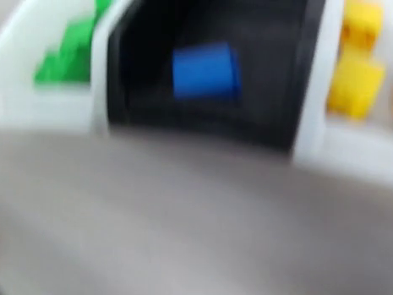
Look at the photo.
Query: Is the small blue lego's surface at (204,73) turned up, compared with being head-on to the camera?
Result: Yep
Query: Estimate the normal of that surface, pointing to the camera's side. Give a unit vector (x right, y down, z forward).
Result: (-0.13, -0.40, -0.91)
